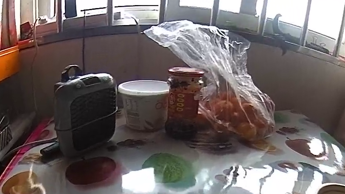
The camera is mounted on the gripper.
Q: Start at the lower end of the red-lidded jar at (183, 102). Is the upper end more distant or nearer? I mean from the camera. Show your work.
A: Ends: upper (187, 67); lower (179, 139)
Axis, lower to upper (right, down, forward): [0.08, -0.96, -0.27]
Result: nearer
